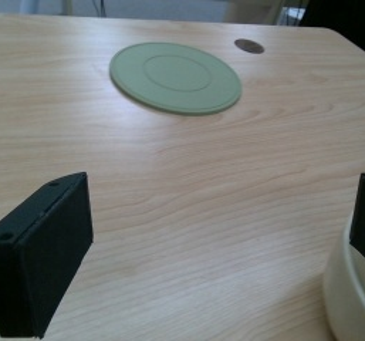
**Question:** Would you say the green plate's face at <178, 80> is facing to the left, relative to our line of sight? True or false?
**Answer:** False

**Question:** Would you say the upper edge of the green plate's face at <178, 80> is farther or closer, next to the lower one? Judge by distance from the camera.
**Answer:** Farther

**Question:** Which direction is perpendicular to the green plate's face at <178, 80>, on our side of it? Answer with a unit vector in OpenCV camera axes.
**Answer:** (0.17, -0.68, -0.71)

